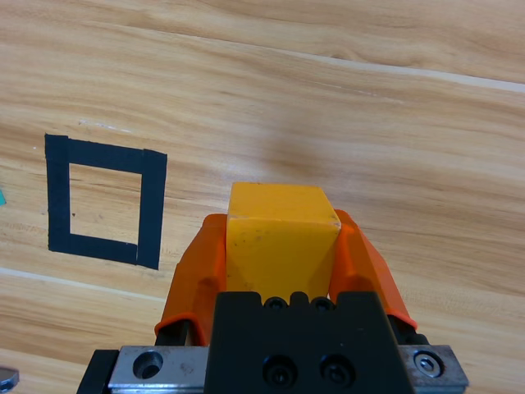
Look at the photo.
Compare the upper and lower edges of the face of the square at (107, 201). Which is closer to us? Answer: Upper
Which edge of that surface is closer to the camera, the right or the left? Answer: Right
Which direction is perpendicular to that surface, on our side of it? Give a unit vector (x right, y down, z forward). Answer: (-0.08, 0.24, -0.97)
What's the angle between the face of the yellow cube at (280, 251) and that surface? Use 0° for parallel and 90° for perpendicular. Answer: 11°
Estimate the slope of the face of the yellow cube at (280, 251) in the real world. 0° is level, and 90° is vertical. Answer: 11°
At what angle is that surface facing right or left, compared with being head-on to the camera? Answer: Right by 4°
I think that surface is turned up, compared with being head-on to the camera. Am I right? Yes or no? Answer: No
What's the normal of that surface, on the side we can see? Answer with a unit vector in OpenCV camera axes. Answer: (0.01, 0.39, -0.92)
